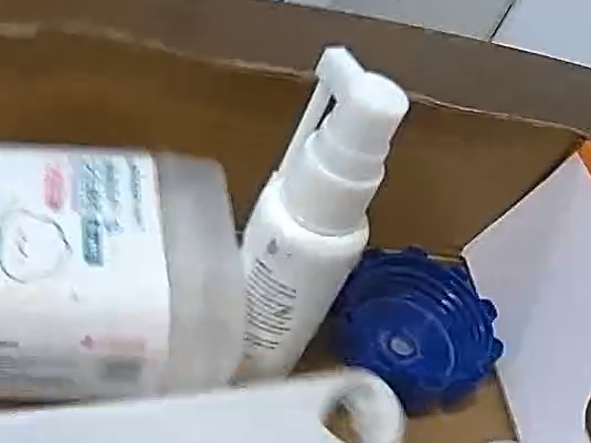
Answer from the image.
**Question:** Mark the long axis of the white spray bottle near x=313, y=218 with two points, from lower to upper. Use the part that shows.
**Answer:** x=258, y=381 and x=368, y=56

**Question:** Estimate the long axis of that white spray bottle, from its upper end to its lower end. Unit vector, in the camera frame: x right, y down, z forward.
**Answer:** (-0.28, 0.85, 0.44)

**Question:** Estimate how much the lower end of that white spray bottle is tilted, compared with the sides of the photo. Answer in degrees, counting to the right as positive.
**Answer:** -19

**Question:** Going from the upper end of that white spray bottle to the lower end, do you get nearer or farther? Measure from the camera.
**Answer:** farther

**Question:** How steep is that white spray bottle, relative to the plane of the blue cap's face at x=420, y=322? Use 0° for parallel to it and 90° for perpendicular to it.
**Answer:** 68°

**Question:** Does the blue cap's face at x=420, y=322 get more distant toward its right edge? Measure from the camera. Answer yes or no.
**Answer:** yes

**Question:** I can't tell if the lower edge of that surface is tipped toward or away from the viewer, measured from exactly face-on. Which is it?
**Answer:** toward

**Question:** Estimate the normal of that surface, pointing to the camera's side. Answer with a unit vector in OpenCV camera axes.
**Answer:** (0.29, -0.61, -0.74)

